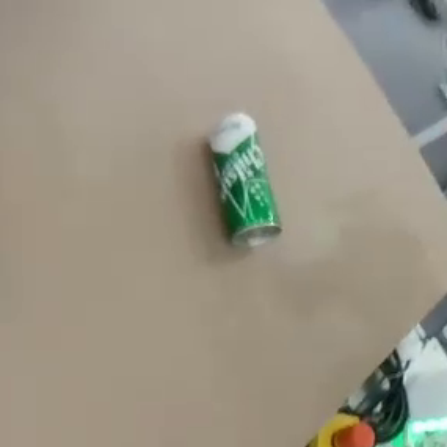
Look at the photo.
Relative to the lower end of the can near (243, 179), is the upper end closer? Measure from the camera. no
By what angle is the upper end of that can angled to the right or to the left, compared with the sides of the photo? 14° left
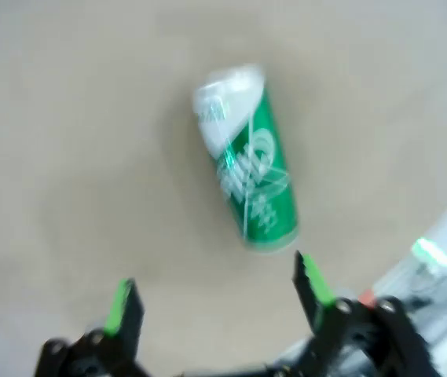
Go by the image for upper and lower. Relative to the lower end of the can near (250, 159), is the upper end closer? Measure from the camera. yes
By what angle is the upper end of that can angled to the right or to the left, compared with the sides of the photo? 18° left
